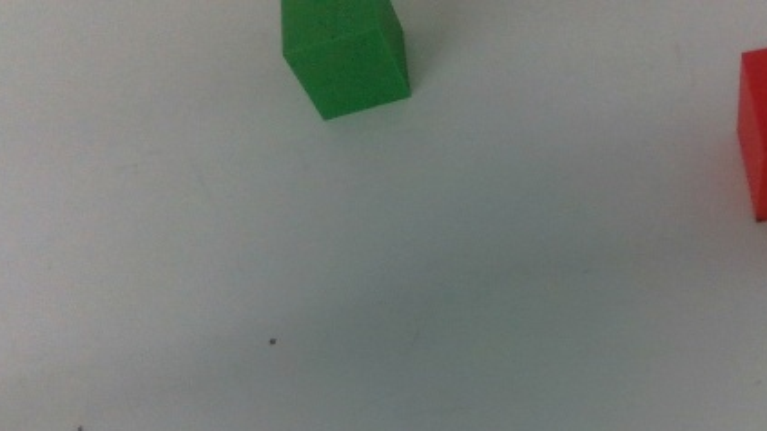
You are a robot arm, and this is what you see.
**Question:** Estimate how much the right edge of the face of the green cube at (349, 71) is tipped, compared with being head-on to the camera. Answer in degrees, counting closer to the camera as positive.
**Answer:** -2

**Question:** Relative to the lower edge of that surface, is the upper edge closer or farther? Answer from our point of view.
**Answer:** closer

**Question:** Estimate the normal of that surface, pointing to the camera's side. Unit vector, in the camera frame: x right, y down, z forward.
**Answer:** [0.05, 0.80, -0.60]

